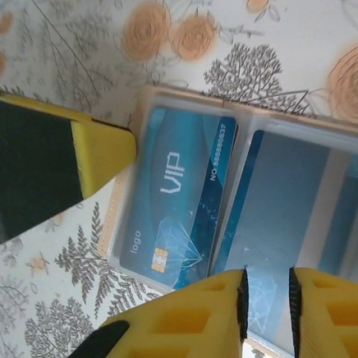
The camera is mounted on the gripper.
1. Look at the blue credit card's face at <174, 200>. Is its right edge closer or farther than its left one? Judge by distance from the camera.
closer
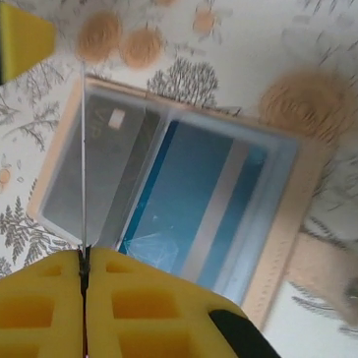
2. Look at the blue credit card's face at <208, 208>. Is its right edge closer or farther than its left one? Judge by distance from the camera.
closer
